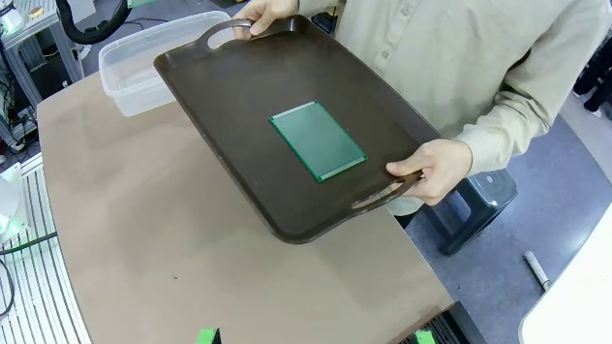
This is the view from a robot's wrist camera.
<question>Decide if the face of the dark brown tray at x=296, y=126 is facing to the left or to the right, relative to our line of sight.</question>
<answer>Right.</answer>
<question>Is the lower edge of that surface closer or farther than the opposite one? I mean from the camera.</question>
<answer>Closer.</answer>
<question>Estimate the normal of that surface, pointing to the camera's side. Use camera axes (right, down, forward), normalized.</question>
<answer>[0.13, -0.57, -0.81]</answer>
